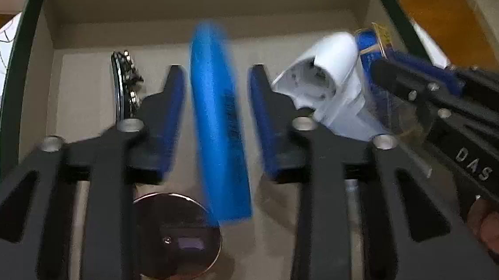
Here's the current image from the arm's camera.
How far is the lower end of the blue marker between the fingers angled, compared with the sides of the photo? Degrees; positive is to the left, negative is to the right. -9
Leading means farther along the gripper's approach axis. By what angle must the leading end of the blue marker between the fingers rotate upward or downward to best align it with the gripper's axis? turn it down by 44°
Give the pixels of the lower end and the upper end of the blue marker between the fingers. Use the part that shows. (x=232, y=221) and (x=202, y=23)
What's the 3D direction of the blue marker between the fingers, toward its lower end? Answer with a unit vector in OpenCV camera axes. [0.17, 0.98, -0.01]
